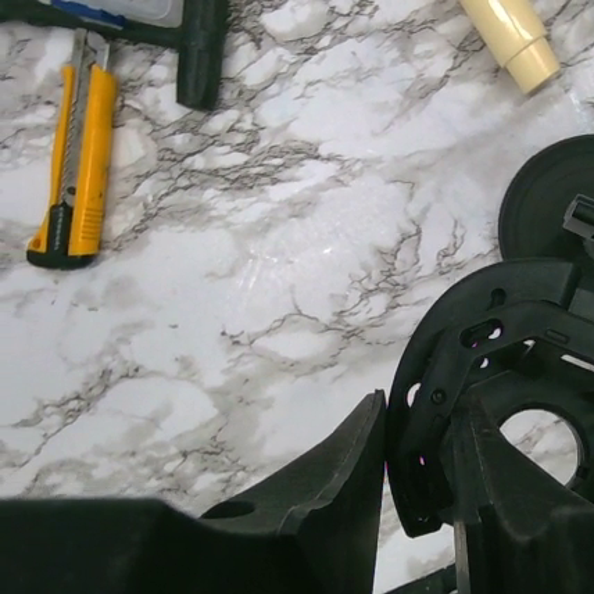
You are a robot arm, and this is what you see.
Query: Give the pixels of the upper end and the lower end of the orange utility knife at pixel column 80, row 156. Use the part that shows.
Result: column 95, row 33 and column 66, row 271
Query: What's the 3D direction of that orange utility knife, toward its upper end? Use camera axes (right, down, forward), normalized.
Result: x=0.19, y=-0.97, z=-0.15
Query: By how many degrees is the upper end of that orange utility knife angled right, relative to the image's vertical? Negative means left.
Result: 7
